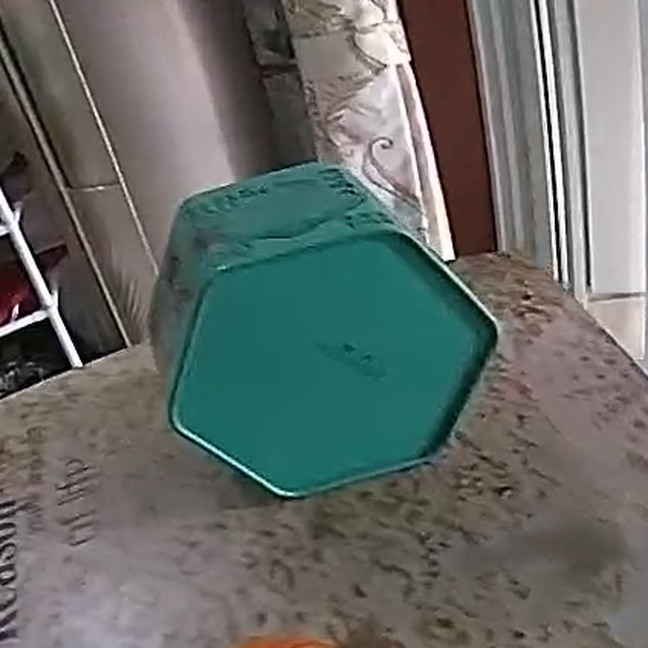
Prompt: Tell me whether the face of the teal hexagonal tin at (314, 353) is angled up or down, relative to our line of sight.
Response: Down

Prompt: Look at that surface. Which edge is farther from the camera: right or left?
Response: Right

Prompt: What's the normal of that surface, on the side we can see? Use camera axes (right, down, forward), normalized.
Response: (0.22, 0.40, -0.89)

